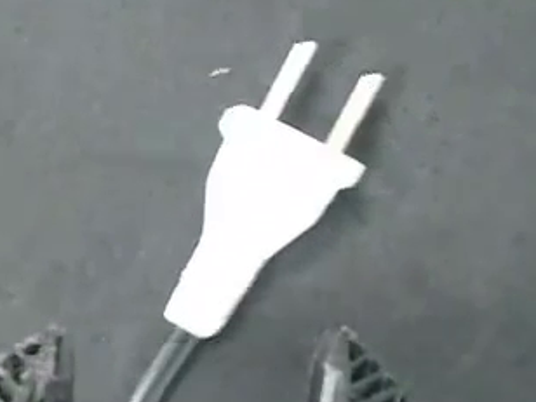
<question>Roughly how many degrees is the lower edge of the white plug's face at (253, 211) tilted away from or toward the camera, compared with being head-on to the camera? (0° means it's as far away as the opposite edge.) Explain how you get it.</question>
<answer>Normal (right, down, forward): (0.00, -0.06, -1.00)
Result: 3° toward the camera</answer>
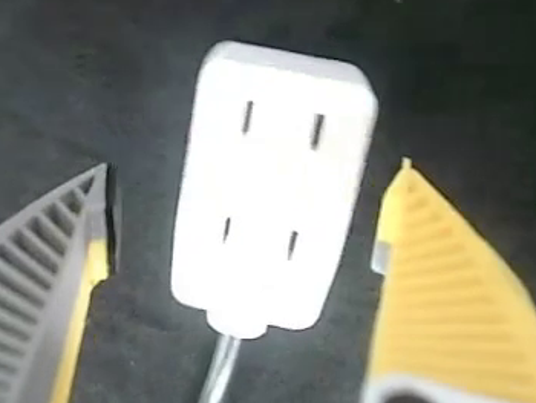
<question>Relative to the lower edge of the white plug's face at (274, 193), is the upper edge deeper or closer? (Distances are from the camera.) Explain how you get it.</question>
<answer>Normal (right, down, forward): (-0.03, 0.42, -0.91)
Result: Closer</answer>
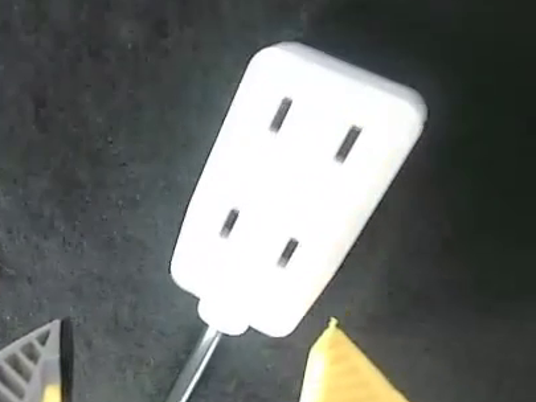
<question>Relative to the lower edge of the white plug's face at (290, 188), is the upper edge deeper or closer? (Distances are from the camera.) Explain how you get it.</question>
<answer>Normal (right, down, forward): (-0.26, 0.26, -0.93)
Result: Closer</answer>
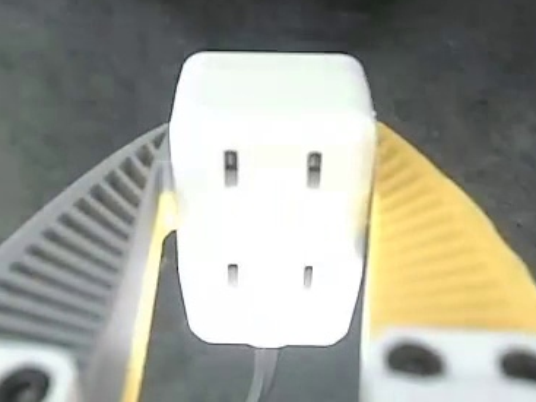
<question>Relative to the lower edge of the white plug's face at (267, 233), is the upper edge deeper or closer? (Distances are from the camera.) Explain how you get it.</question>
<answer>Normal (right, down, forward): (-0.01, 0.68, -0.73)
Result: Closer</answer>
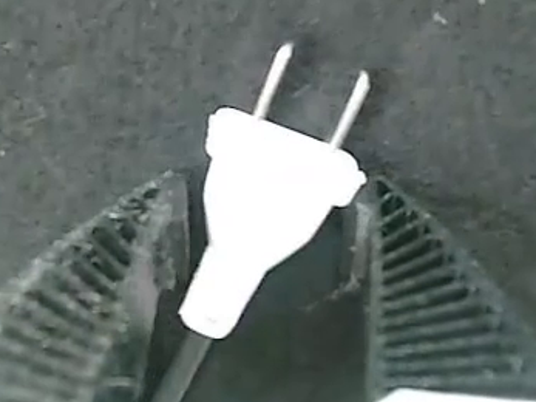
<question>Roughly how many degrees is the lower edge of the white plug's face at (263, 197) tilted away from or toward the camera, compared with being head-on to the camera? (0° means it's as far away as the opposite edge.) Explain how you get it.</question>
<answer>Normal (right, down, forward): (0.03, 0.24, -0.97)
Result: 14° away from the camera</answer>
